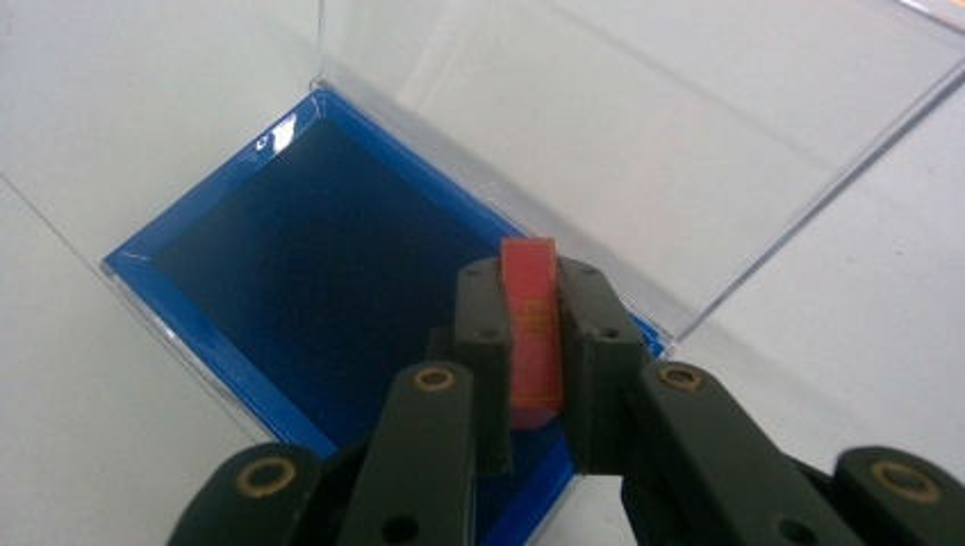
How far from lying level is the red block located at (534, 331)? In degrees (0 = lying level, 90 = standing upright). 6 deg
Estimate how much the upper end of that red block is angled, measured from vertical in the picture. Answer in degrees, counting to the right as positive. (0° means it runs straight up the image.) -5
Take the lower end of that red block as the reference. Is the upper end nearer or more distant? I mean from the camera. more distant
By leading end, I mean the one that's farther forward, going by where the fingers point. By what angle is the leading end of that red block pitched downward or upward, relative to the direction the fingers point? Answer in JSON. {"direction": "up", "degrees": 44}
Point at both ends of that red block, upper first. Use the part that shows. (526, 238) and (542, 428)
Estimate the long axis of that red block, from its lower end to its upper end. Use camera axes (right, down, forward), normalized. (-0.03, -0.88, 0.47)
